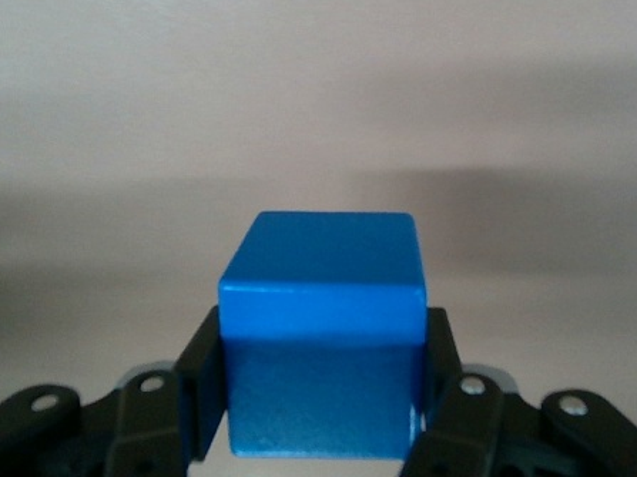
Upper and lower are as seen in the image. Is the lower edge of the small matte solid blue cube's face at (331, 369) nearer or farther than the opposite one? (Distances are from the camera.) Farther
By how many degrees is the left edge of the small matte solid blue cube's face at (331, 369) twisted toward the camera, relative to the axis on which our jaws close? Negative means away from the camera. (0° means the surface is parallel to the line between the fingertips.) -1
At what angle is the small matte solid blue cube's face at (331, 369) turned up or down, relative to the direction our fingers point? Down by 4 deg
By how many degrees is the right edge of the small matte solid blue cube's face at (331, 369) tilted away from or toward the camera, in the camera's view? Toward by 5 deg
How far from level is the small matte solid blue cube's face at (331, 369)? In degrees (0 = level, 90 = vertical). 3 deg
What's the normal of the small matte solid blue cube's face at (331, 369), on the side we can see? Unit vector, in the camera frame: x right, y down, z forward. x=-0.10, y=0.35, z=-0.93
